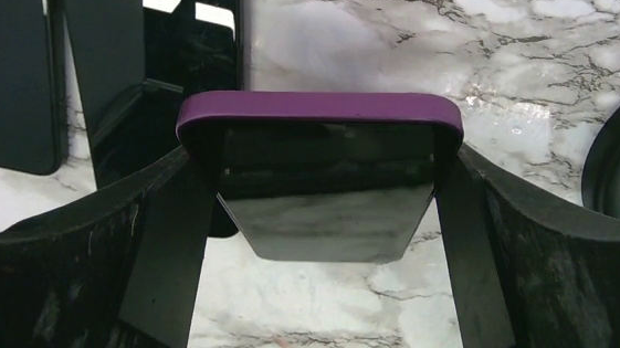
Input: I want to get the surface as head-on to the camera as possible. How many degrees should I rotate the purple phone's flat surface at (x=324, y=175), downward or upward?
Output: turn it 67 degrees up
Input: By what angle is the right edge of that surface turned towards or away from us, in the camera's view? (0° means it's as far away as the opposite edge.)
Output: 4 degrees towards
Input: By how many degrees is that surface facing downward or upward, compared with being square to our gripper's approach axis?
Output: 5 degrees down
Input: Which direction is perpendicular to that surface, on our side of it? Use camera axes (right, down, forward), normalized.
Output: x=-0.04, y=0.92, z=-0.40
